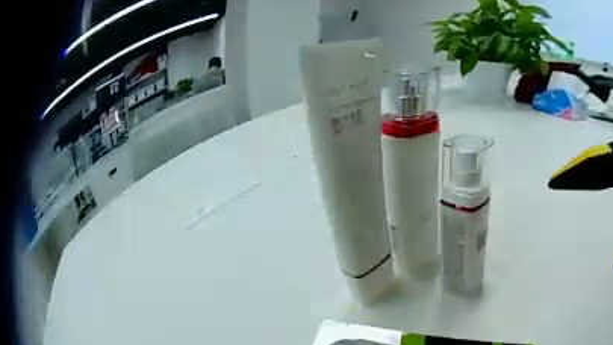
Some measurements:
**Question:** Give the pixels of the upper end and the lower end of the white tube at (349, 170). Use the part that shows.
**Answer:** (339, 39) and (378, 301)

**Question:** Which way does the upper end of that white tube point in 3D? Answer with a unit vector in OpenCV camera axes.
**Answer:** x=-0.24, y=-0.91, z=-0.33

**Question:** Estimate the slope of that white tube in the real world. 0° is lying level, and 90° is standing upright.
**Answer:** 88 degrees

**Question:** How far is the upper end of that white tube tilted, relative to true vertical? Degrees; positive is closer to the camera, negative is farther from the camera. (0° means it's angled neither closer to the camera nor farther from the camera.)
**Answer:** -1

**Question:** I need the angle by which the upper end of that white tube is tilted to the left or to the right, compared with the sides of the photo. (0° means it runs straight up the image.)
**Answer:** 8 degrees left

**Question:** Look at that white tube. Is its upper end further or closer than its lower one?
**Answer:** closer

